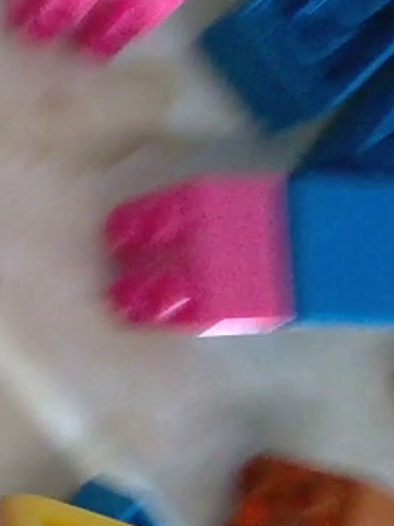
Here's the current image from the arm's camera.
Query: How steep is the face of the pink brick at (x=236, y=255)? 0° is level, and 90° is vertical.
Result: 1°
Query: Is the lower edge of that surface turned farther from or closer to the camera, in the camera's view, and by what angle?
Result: Closer to the camera by 7°
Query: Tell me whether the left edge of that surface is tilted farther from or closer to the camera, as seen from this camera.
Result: Closer to the camera
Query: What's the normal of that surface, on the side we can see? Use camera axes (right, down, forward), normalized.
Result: [0.58, -0.09, -0.81]
